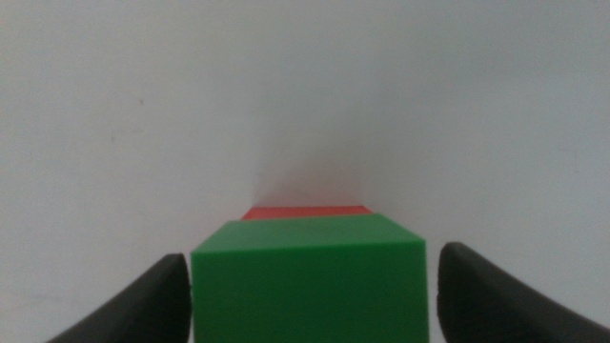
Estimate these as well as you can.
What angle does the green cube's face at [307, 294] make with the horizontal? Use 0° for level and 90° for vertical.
5°
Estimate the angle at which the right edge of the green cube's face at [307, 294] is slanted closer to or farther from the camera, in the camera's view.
2° farther
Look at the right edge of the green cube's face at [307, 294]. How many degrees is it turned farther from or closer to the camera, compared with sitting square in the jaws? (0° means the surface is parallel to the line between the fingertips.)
3° farther
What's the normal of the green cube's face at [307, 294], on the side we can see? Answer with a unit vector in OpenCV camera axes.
x=0.03, y=-0.05, z=-1.00
